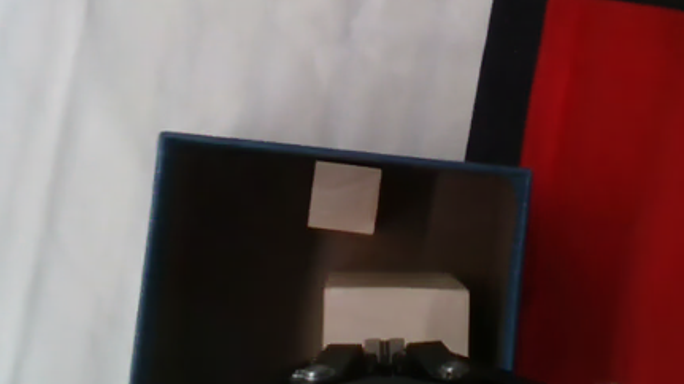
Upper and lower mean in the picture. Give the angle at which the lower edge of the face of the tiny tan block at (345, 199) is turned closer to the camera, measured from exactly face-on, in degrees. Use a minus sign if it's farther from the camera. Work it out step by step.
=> Normal (right, down, forward): x=-0.07, y=0.05, z=-1.00
Result: -4
